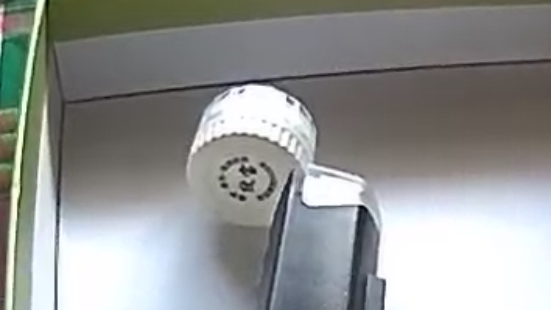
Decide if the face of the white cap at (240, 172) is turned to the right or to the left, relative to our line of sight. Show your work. Normal (right, down, forward): [-0.13, 0.56, -0.82]
Result: to the left
